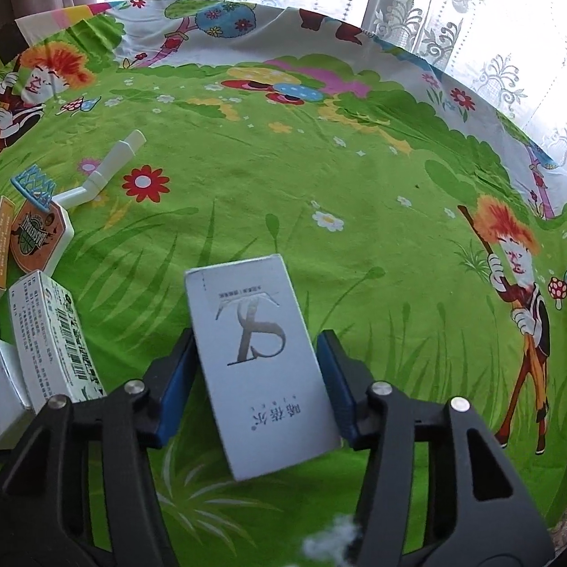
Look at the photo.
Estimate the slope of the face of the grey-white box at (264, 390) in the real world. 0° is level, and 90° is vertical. 1 degree
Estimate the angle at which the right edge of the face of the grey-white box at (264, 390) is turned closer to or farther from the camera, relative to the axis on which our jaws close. Farther from the camera by 4 degrees
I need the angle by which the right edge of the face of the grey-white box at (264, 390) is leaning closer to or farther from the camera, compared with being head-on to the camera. Farther from the camera by 5 degrees
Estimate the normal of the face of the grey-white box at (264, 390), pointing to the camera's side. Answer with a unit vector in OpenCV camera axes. x=0.15, y=-0.40, z=-0.90
